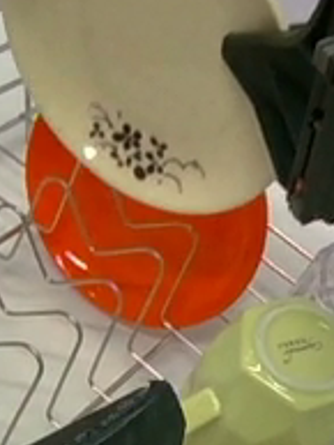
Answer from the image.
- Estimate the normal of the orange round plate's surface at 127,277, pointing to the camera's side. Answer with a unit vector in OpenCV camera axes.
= (-0.48, 0.19, -0.86)
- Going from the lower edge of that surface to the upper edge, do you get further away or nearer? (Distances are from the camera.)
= Nearer.
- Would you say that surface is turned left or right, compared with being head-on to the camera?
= Left.
